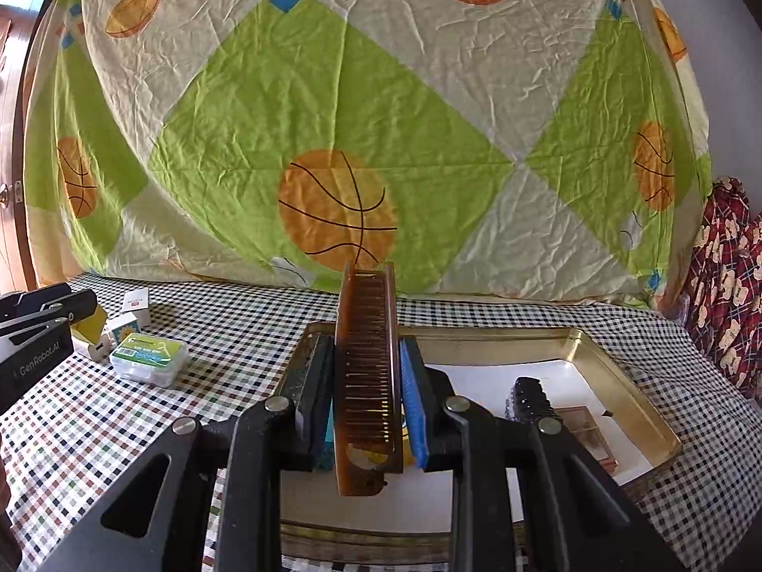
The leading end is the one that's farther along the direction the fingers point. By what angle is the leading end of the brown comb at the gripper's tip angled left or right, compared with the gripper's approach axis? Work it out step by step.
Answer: Ends: upper <367, 263>; lower <368, 496>
Axis, lower to upper (right, down, forward): x=-0.03, y=-0.79, z=0.61
Fingers: x=-0.06, y=-0.32, z=0.94
Result: 0°.
